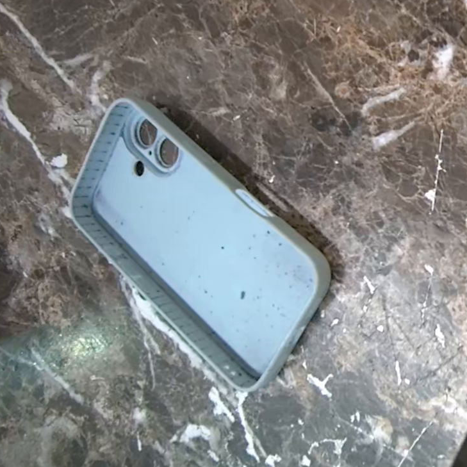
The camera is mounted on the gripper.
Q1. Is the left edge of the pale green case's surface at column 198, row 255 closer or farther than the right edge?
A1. Farther

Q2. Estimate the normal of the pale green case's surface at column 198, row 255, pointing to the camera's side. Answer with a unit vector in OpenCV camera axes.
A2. x=-0.74, y=0.06, z=-0.67

